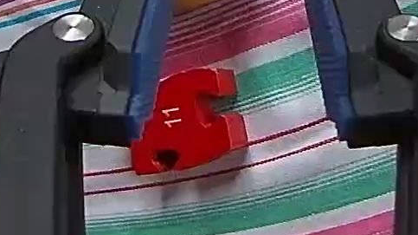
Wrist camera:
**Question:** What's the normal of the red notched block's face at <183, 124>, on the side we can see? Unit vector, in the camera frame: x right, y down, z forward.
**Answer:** x=-0.39, y=0.08, z=-0.92

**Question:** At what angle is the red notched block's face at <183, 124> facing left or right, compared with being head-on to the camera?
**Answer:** 26° left

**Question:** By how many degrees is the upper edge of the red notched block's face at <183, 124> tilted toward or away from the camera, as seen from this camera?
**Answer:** 5° toward

